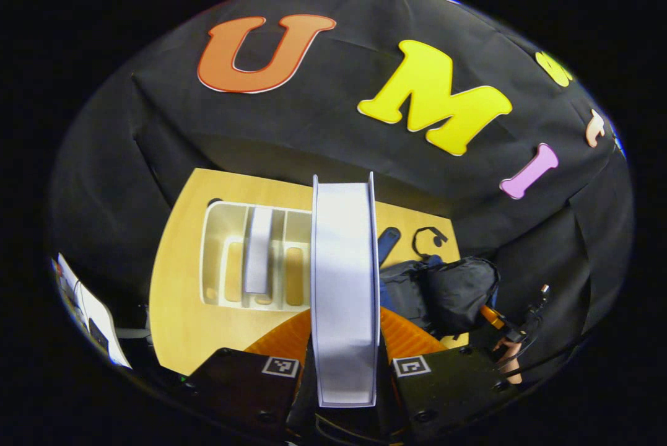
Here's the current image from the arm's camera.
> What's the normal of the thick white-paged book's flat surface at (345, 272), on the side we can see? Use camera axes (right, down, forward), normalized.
[-0.03, -0.31, -0.95]
